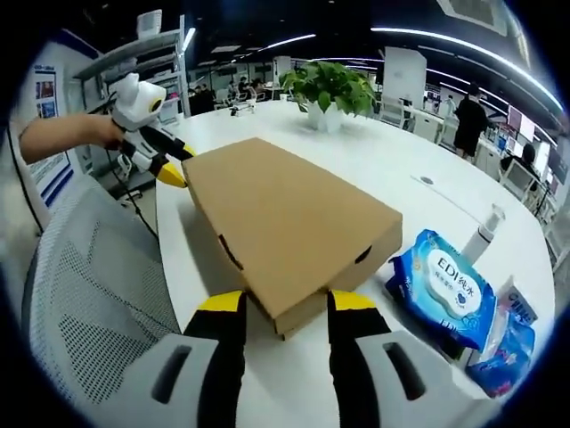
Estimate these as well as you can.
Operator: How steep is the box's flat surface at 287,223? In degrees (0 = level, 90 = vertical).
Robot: 1°
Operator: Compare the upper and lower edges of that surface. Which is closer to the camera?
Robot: the lower edge
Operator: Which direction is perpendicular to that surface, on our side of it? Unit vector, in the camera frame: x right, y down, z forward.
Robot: [-0.03, -0.77, -0.64]
